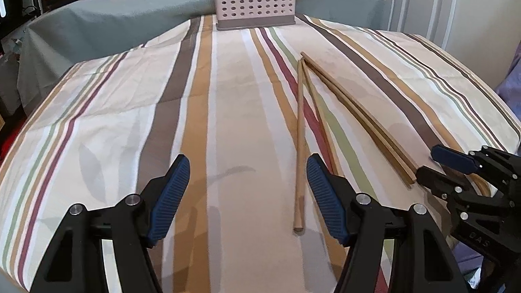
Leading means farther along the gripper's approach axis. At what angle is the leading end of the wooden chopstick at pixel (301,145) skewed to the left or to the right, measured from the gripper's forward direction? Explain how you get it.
Ends: upper (299,58); lower (297,231)
Axis, lower to upper (right, down, forward): x=0.14, y=-0.77, z=0.62
Fingers: x=-0.06, y=-0.45, z=0.89
Result: 11 degrees right
